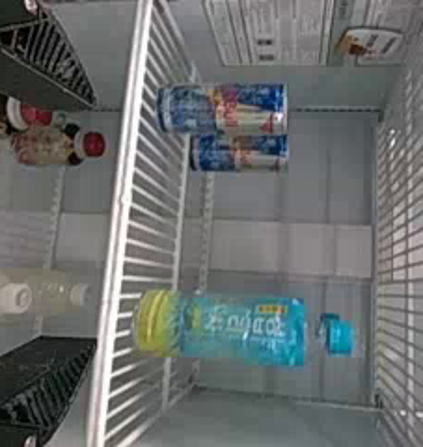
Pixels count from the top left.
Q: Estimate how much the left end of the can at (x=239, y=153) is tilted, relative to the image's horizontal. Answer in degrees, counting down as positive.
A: -1
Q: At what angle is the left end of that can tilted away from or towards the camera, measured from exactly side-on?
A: 9° away from the camera
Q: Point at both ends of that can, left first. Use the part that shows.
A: (x=190, y=151) and (x=288, y=154)
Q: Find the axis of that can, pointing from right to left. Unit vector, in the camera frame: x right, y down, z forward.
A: x=-0.98, y=-0.05, z=0.22
